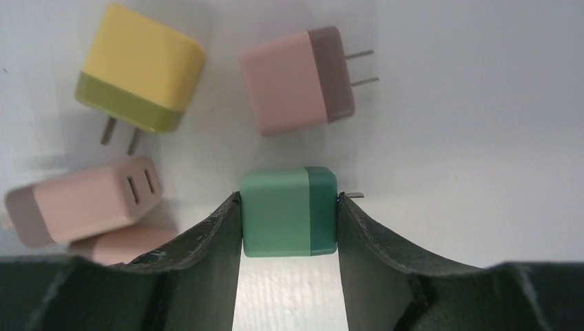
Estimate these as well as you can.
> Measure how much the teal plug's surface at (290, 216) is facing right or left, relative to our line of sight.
right by 4°
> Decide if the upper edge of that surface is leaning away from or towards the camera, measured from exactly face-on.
towards the camera
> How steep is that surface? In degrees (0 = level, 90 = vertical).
2°
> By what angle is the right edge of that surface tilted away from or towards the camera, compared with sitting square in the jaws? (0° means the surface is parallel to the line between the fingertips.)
away from the camera by 4°
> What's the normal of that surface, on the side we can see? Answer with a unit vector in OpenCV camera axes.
[0.07, 0.13, -0.99]
